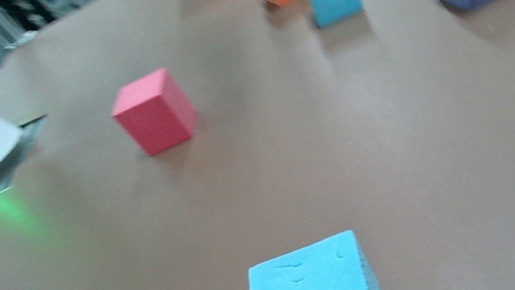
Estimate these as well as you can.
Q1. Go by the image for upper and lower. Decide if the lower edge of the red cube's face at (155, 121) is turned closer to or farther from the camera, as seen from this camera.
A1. farther

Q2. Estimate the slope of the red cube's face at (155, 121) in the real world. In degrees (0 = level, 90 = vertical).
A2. 89°

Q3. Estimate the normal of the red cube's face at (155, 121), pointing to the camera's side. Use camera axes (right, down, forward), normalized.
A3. (0.02, 0.58, -0.82)

